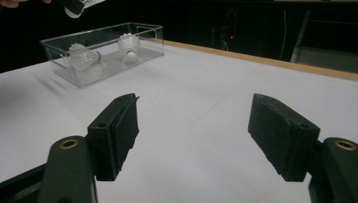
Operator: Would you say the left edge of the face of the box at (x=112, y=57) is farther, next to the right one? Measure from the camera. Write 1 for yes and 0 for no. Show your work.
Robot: Normal (right, down, forward): x=0.76, y=0.43, z=-0.49
Result: 0
